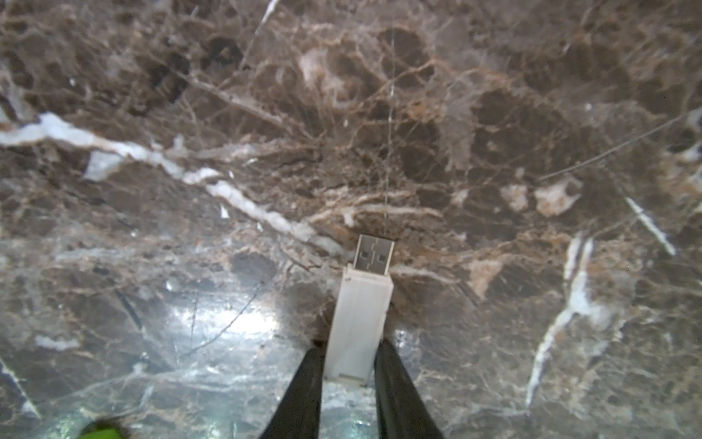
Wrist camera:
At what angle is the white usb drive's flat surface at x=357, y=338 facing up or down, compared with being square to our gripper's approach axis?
up by 16°
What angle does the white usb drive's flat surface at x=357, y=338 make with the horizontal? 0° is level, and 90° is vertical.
4°
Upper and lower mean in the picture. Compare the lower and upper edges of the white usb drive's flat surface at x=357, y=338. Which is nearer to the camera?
upper
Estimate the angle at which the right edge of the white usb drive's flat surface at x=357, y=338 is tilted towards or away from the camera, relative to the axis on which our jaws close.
towards by 2°
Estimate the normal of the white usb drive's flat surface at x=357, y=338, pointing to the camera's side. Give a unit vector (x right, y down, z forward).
[-0.03, 0.18, -0.98]
